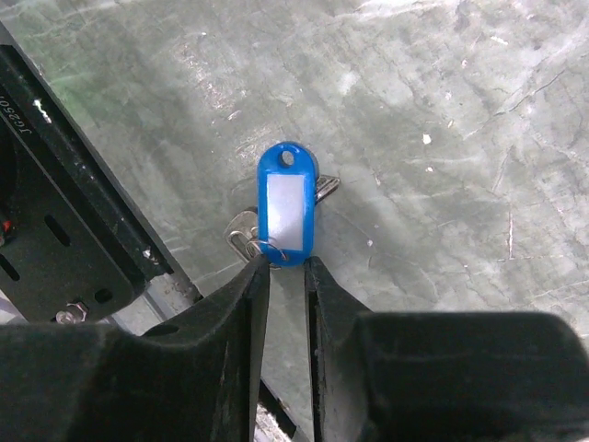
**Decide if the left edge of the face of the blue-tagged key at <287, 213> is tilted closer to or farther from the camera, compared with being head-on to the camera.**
Farther.

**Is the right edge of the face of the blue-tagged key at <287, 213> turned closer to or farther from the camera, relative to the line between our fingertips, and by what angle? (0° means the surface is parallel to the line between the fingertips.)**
6 deg closer.

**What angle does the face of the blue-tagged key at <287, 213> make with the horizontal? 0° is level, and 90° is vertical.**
5 deg.

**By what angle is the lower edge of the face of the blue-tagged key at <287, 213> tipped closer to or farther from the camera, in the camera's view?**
17 deg farther.

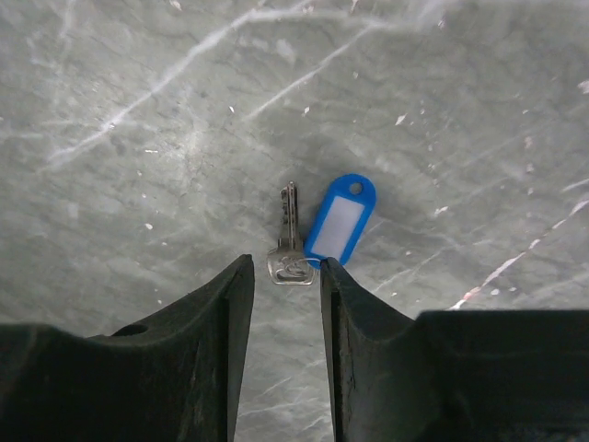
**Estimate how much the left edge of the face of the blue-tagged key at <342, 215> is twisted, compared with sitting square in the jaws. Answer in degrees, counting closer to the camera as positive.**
0

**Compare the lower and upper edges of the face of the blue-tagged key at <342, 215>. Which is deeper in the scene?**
Lower.

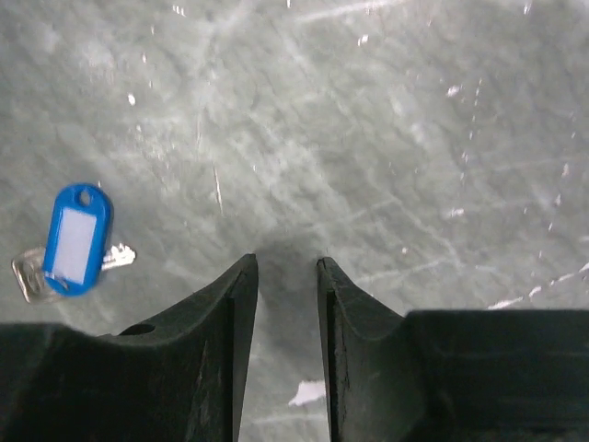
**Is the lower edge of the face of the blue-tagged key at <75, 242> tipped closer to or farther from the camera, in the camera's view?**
Farther.

